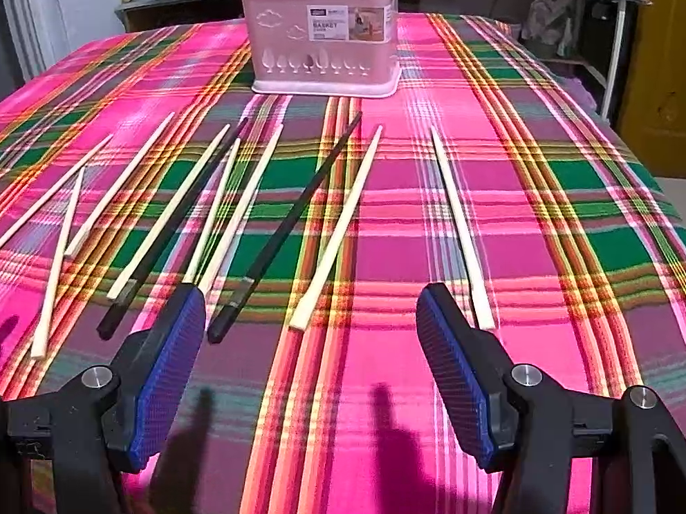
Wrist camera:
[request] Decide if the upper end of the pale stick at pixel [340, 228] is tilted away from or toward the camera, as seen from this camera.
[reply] away
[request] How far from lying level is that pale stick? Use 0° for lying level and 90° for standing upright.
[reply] 0°
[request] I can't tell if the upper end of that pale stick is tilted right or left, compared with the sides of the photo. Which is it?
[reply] right
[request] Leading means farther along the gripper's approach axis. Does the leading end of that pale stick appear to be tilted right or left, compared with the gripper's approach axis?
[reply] right
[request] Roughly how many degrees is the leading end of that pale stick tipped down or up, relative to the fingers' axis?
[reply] 23° up
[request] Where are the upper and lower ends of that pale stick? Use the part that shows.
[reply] [381, 125] and [297, 330]
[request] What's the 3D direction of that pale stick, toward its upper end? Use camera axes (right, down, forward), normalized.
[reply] [0.27, -0.70, 0.67]
